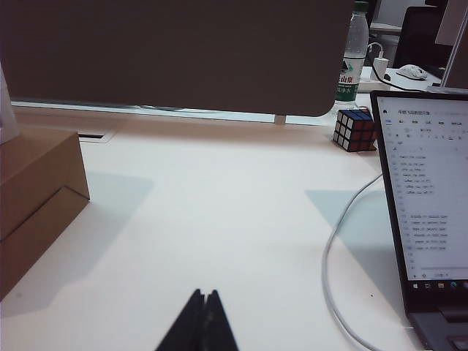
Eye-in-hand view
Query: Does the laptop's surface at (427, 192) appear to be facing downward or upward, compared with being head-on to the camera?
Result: upward
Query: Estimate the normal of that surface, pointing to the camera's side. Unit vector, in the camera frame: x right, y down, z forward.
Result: x=0.07, y=-0.30, z=-0.95
